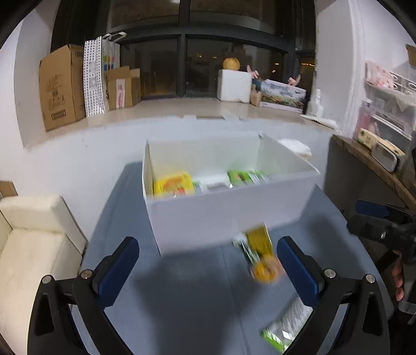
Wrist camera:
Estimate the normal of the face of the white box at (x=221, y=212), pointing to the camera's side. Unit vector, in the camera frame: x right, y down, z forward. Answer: [0.29, 0.54, -0.79]
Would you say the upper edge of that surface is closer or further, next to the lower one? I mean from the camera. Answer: Closer
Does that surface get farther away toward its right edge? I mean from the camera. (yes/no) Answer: Yes
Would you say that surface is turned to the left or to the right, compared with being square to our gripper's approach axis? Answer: Right
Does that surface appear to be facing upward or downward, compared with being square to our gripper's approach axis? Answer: Down
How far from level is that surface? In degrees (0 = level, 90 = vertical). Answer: 89°
